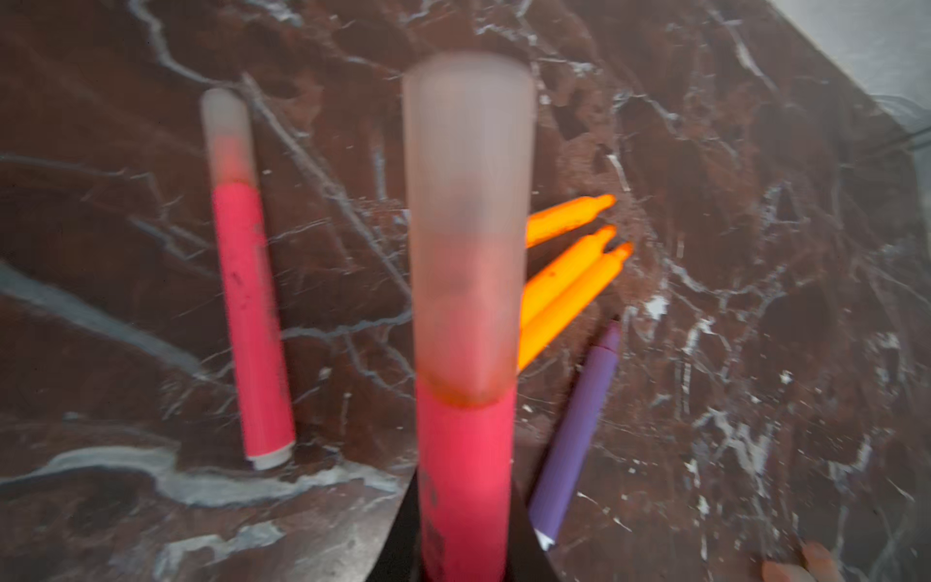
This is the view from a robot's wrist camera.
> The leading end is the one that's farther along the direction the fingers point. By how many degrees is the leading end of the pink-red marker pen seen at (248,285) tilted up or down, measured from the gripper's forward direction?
Up by 58°
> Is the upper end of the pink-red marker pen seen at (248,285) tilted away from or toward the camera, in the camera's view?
Away
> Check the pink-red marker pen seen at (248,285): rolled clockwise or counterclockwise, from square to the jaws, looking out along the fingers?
Counterclockwise
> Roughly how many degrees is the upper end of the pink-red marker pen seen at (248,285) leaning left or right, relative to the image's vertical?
Left by 8°
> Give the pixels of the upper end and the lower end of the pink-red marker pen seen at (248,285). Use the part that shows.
(222,88) and (273,466)
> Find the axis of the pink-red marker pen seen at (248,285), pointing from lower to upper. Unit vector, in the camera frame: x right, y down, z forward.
(-0.20, -0.98, 0.09)
